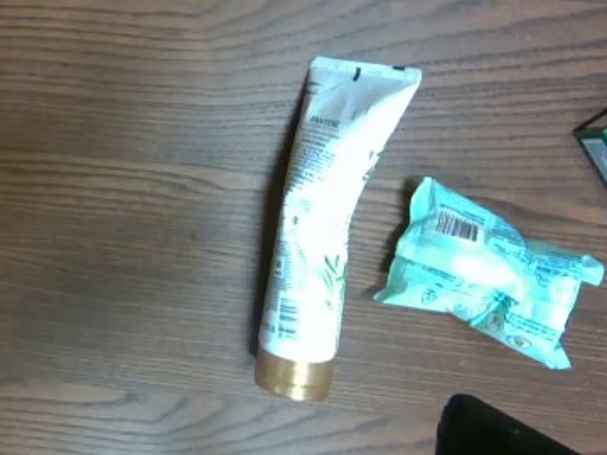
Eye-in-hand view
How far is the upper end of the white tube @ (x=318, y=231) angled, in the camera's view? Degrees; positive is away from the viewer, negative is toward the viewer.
-6
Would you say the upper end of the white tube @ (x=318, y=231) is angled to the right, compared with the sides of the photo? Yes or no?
Yes
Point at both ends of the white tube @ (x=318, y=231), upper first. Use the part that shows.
(x=352, y=61) and (x=283, y=395)
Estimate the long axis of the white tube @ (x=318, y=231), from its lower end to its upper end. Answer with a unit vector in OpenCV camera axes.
(0.19, -0.98, -0.09)
